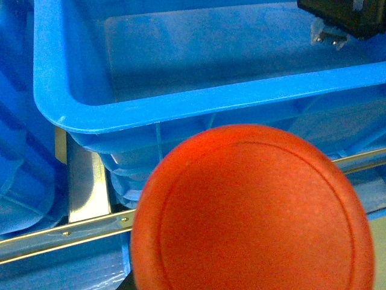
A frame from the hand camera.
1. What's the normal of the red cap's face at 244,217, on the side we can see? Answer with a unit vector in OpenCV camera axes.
[0.03, -0.26, -0.96]
